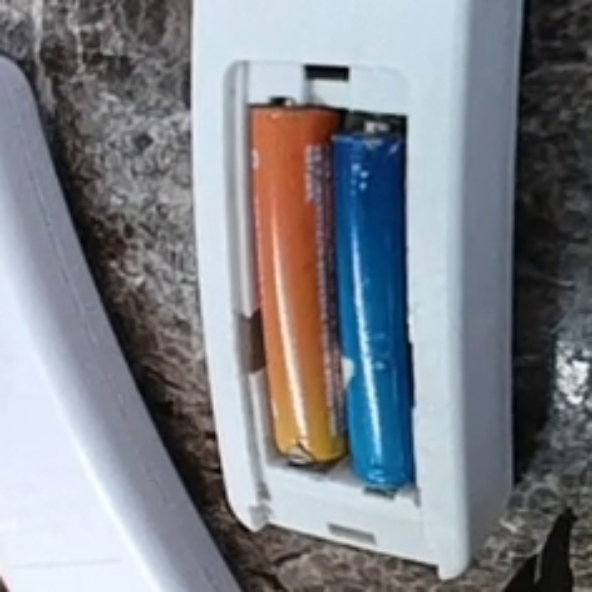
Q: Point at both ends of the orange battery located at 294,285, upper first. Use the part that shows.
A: 285,105 and 316,464
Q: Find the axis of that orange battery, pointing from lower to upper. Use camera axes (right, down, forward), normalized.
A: [-0.07, -0.94, -0.33]
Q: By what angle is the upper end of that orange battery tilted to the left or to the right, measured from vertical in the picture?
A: left by 5 degrees
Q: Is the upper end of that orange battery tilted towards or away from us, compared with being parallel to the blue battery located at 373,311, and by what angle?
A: 0 degrees
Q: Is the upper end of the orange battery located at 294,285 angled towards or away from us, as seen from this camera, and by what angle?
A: towards by 19 degrees
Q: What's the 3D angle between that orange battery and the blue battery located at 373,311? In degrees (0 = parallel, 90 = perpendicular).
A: 1 degree
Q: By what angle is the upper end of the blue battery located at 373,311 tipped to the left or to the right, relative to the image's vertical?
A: left by 3 degrees
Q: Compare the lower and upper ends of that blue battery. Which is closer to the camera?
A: upper
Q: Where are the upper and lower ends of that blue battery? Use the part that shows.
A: 369,131 and 388,490
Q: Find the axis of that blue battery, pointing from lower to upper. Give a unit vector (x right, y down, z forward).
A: [-0.06, -0.95, -0.32]
